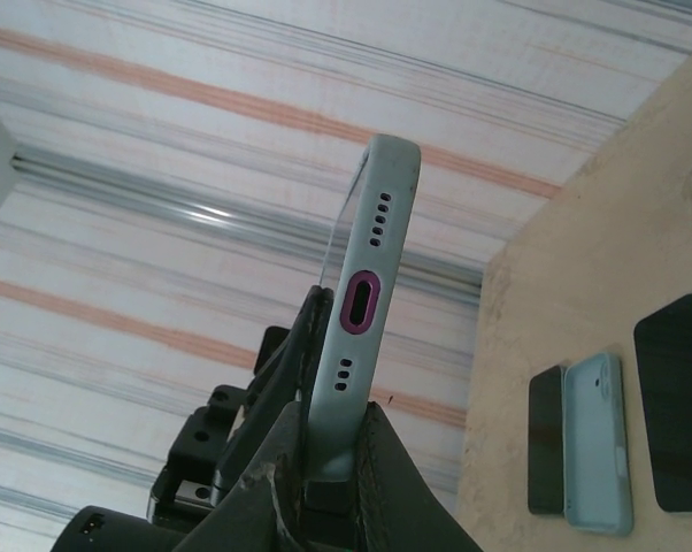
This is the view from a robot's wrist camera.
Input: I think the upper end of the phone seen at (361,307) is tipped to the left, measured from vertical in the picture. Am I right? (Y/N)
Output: N
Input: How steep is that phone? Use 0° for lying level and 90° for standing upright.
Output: 3°
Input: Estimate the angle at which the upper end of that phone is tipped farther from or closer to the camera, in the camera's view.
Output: 1° farther from the camera
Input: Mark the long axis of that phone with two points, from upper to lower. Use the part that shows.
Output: (400,138) and (321,483)
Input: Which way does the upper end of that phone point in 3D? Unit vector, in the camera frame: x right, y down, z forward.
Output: (0.22, -0.97, 0.07)
